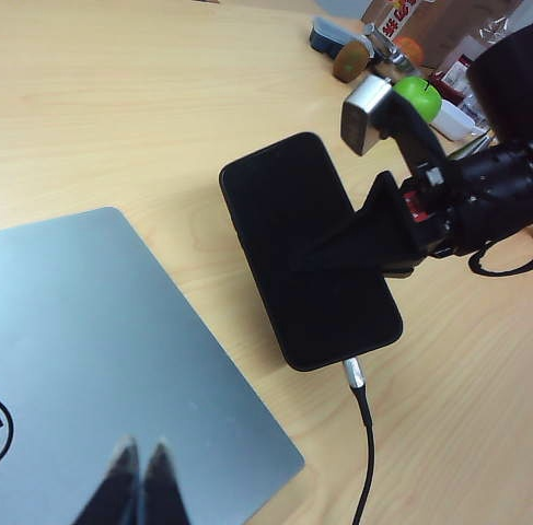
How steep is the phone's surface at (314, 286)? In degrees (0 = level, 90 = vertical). 50 degrees.
